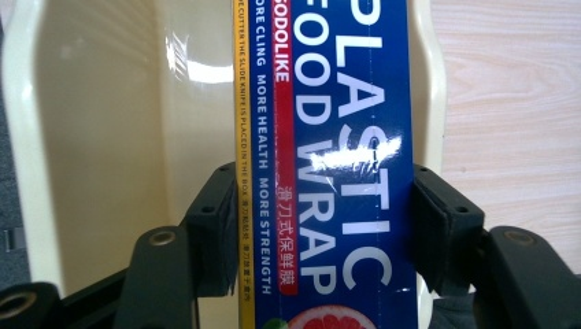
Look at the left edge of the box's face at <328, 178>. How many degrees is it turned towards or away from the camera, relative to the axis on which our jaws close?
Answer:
towards by 5 degrees
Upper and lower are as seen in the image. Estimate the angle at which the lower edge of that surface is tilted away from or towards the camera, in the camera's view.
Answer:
towards by 1 degree
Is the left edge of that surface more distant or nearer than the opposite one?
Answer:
nearer
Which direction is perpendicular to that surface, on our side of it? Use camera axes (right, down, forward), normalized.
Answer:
(0.08, -0.06, -1.00)
